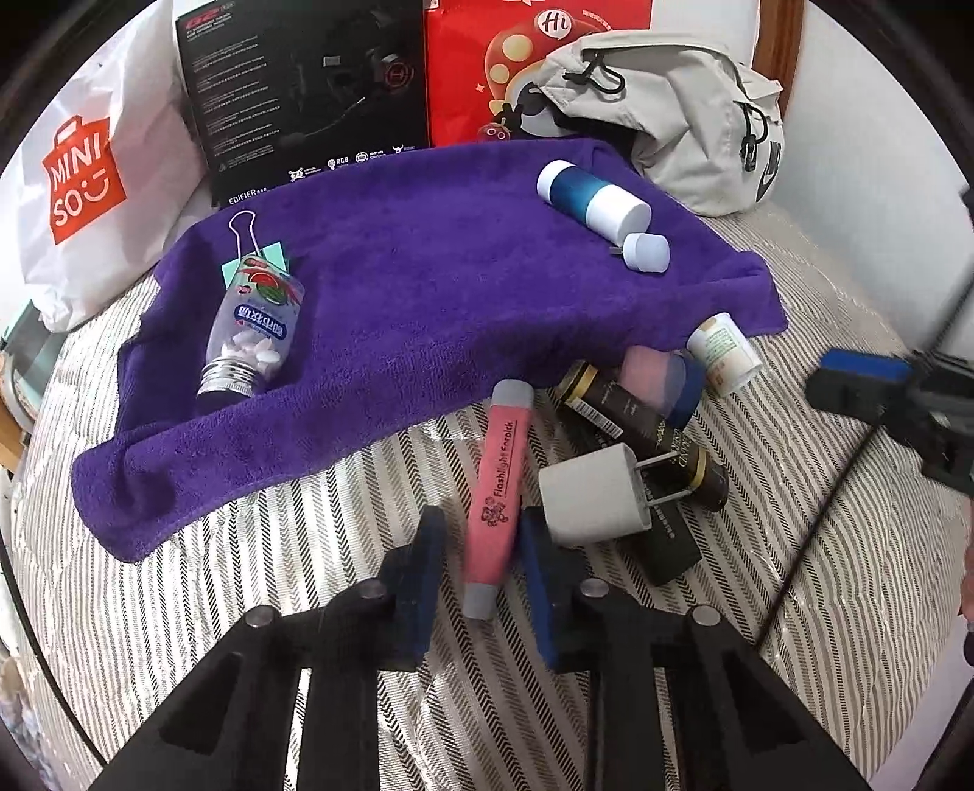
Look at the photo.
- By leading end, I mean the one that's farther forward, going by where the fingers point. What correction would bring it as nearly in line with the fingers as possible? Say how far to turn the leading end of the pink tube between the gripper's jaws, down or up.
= turn it 50 degrees down
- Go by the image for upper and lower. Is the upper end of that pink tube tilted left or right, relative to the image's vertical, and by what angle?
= 10 degrees right
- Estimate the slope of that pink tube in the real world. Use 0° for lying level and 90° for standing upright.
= 6 degrees
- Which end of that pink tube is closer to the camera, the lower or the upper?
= lower
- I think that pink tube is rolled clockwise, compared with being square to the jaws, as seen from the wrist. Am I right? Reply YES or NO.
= YES
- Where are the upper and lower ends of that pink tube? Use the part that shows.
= (517, 380) and (472, 619)
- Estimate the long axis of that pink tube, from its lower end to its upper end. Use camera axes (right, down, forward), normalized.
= x=0.18, y=-0.86, z=0.48
